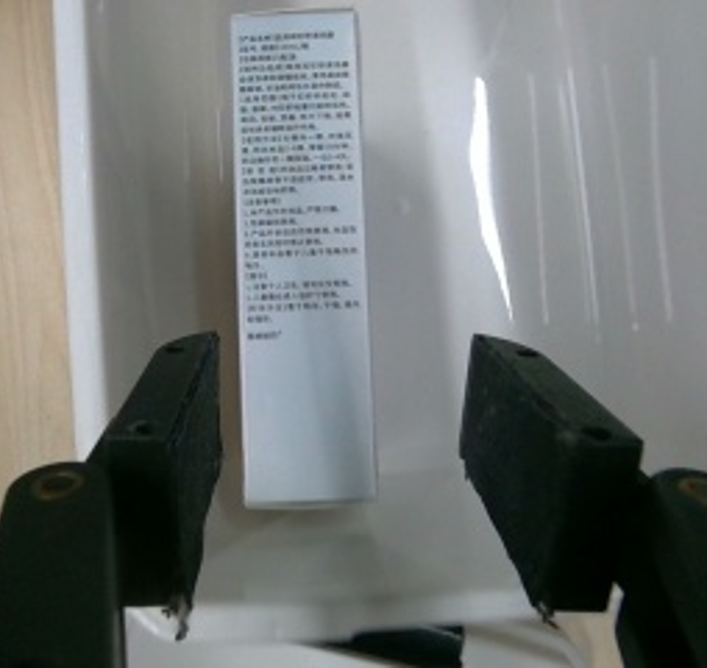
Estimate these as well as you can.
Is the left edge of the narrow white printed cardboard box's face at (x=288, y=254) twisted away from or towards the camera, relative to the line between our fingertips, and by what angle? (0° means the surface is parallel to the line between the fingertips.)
4 deg away from the camera
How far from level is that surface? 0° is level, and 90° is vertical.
1 deg
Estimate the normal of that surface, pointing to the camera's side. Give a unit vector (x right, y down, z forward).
x=0.06, y=-0.05, z=-1.00
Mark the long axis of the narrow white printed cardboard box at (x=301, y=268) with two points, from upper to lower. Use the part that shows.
(x=289, y=12) and (x=313, y=505)
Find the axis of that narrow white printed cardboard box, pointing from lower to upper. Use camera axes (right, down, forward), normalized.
x=-0.05, y=-1.00, z=0.04
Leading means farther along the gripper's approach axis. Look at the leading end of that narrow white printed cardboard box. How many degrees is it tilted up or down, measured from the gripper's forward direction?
69 deg up
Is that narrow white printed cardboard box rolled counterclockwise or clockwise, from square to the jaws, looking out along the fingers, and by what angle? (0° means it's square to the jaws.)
3 deg counterclockwise
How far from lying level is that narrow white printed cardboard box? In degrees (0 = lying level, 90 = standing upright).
1 deg
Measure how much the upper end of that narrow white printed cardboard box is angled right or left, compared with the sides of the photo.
3 deg left
